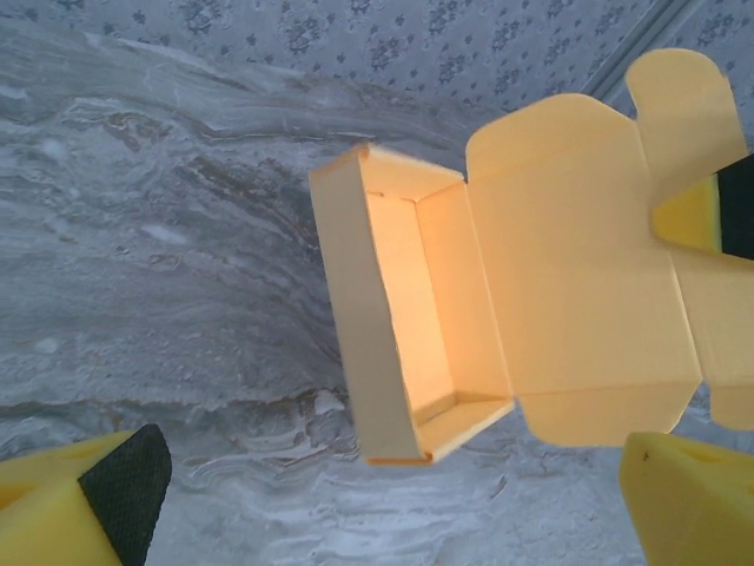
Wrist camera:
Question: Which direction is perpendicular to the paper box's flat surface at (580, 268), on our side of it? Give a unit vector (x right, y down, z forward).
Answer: x=-0.61, y=0.05, z=-0.79

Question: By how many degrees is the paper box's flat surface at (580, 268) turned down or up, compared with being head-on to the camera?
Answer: down by 1°

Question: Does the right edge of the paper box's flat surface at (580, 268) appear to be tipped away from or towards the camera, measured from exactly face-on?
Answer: towards

